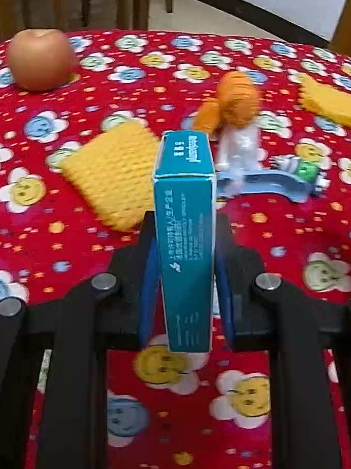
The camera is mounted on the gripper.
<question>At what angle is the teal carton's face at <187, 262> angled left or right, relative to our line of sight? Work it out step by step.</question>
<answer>Normal (right, down, forward): (-0.03, 0.55, -0.84)
Result: 0°</answer>
